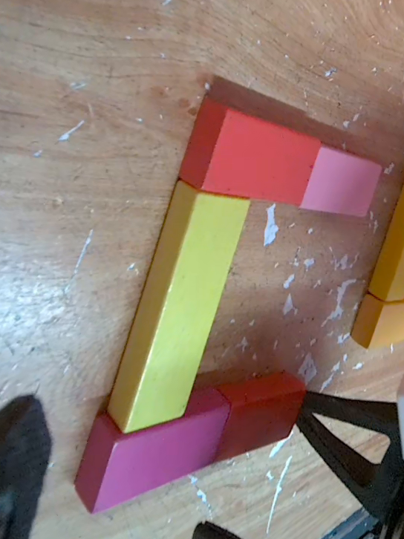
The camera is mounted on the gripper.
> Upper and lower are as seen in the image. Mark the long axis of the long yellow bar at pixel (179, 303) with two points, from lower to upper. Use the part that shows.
(138, 437) and (214, 188)
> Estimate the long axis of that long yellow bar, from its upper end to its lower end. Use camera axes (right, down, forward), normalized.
[-0.29, 0.90, 0.32]
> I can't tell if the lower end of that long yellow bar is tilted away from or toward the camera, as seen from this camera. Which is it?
away from the camera
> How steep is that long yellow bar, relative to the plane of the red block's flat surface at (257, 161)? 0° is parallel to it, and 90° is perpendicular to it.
1 deg
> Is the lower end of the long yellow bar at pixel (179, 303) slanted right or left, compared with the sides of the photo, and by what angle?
17 deg left
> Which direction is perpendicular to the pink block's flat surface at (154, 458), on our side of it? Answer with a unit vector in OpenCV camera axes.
[0.61, 0.44, -0.66]
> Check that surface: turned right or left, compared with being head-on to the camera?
right
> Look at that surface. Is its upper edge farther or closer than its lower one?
closer
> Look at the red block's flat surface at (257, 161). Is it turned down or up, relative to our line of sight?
down
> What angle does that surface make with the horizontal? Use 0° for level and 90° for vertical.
1 deg
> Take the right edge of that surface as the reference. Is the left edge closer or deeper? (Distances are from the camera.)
closer
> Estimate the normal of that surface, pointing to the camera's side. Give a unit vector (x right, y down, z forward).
[0.61, 0.44, -0.66]
